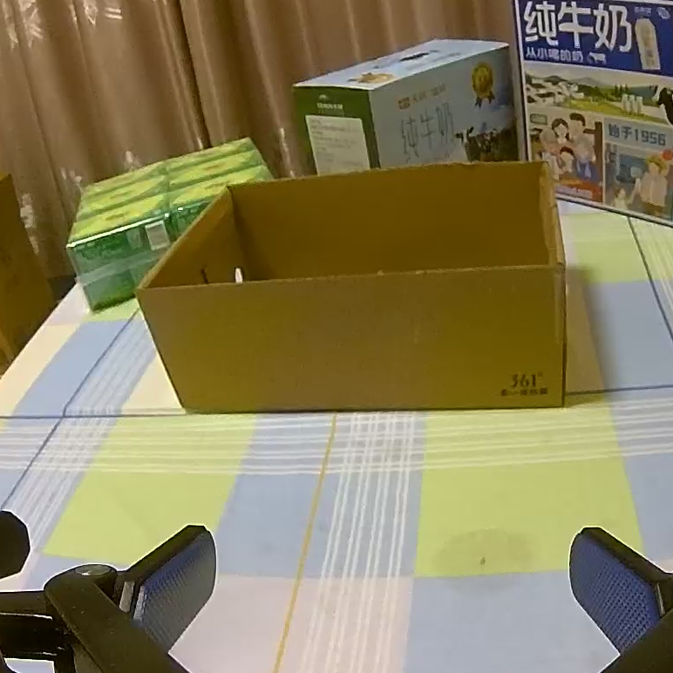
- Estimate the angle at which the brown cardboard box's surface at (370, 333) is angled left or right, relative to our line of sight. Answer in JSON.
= {"direction": "left", "degrees": 12}
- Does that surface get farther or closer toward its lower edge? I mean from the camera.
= Farther.
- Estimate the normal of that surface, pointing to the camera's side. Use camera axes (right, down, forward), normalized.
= x=-0.21, y=0.59, z=-0.78
